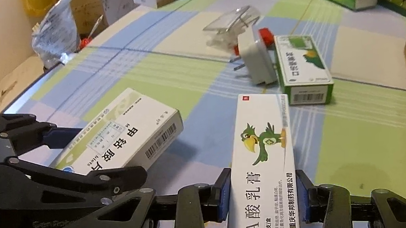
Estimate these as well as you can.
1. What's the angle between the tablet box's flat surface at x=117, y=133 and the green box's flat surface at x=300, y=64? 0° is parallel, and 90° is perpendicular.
1 degree
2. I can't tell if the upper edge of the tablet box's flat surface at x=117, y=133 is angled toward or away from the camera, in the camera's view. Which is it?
away
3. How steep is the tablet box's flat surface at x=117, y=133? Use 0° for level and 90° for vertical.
2 degrees
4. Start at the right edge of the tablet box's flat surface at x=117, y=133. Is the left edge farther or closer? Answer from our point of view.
farther
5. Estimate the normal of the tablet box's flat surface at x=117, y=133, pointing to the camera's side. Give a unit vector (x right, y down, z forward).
x=-0.16, y=-0.70, z=-0.70
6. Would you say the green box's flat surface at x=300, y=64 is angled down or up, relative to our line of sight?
up
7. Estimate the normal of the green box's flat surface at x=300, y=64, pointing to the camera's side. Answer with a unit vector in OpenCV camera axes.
x=-0.18, y=-0.70, z=-0.69
